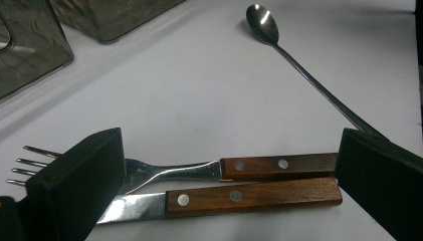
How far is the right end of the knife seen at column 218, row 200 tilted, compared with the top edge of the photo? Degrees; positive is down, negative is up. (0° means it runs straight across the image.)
-6
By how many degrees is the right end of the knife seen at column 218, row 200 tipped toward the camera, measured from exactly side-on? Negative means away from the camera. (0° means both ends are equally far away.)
-7
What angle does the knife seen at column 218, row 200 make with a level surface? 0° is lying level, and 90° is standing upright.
3 deg
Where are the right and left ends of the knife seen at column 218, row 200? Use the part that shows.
column 339, row 188 and column 98, row 212
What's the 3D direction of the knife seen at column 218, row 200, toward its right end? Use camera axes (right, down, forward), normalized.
[0.99, -0.06, 0.10]
